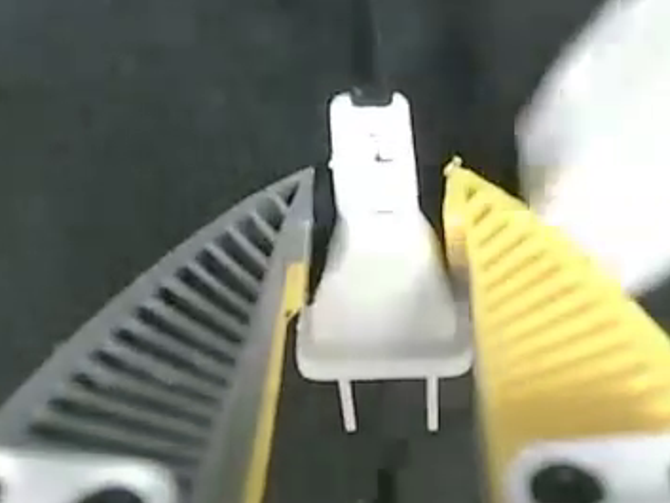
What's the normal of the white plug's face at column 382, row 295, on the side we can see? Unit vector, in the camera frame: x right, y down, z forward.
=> x=-0.19, y=-0.12, z=-0.97
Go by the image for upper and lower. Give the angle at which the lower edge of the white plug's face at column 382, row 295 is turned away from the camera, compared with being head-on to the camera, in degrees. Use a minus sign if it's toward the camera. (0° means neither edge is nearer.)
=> -4
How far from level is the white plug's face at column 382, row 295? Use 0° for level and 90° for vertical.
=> 46 deg
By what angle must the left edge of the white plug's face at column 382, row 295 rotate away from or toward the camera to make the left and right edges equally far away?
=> turn it toward the camera by 8 deg
